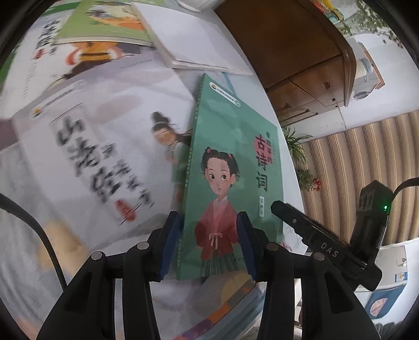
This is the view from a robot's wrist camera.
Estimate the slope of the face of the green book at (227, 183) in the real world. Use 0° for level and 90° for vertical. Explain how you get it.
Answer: Normal (right, down, forward): [0.62, -0.22, -0.75]
Up: [0.62, -0.17, -0.76]
Result: 3°
